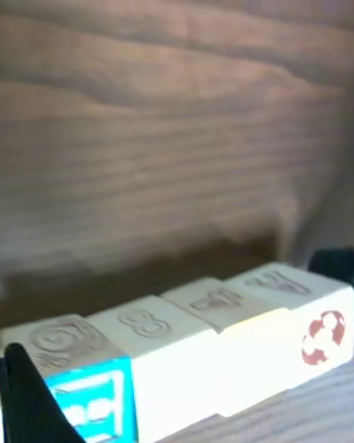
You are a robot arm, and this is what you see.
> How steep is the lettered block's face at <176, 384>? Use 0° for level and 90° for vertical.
2°
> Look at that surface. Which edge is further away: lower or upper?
lower
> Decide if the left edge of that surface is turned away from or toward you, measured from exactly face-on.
toward
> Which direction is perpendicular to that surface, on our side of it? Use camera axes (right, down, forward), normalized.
x=0.68, y=0.13, z=-0.72
